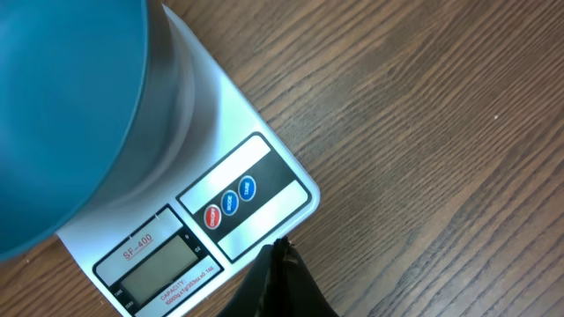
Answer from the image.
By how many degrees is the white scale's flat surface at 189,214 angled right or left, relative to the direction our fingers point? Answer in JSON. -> {"direction": "left", "degrees": 1}
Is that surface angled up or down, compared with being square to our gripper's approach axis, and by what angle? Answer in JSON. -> {"direction": "up", "degrees": 23}
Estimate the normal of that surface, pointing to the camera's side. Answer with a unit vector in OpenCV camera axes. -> (-0.02, 0.05, -1.00)
